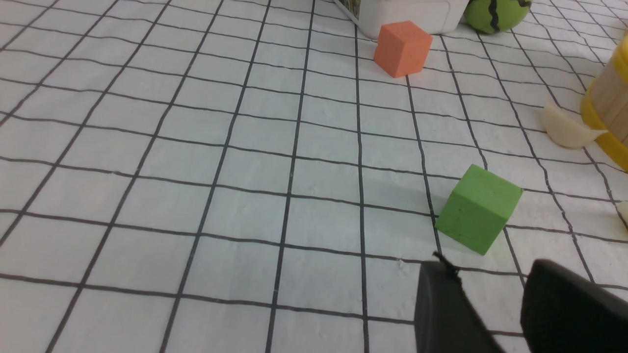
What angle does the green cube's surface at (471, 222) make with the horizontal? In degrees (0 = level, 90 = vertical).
89°

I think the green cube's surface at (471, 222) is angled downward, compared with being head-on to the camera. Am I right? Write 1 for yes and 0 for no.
1

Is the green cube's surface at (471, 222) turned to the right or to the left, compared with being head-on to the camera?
Left

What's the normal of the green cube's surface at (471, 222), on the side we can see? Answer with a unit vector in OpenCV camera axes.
x=-0.58, y=0.50, z=-0.65

